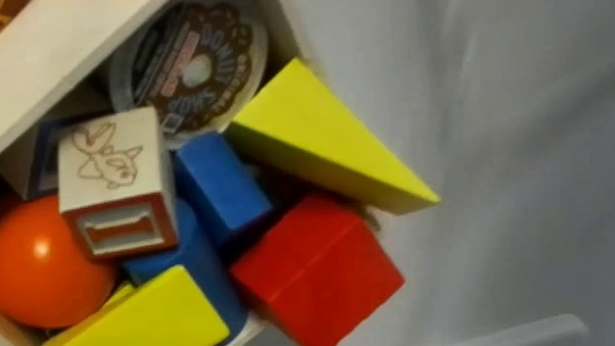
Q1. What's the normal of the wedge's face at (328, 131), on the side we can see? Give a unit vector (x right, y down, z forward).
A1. x=0.24, y=-0.14, z=-0.96

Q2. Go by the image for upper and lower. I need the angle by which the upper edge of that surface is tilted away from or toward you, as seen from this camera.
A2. 11° away

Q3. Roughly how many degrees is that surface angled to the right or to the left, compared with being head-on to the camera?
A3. 16° right

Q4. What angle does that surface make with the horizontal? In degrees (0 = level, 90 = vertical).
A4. 40°

